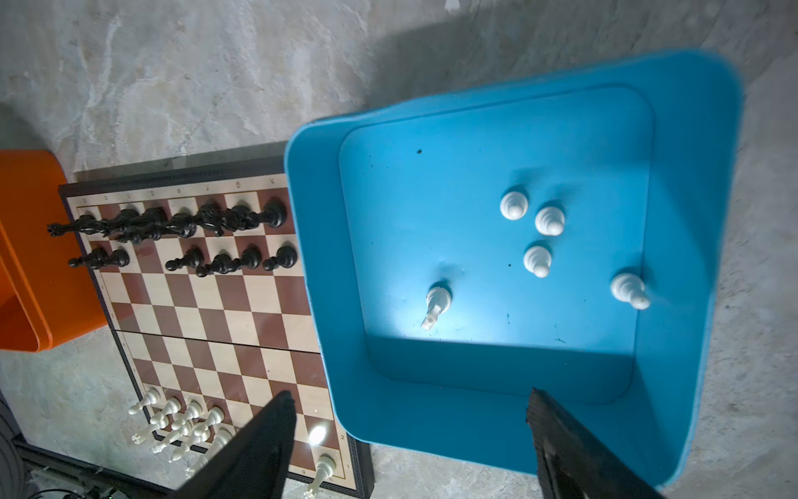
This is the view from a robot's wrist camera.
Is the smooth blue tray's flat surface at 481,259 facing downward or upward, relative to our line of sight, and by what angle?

18° downward

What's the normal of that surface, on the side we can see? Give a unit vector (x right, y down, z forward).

[-0.31, 0.28, -0.91]

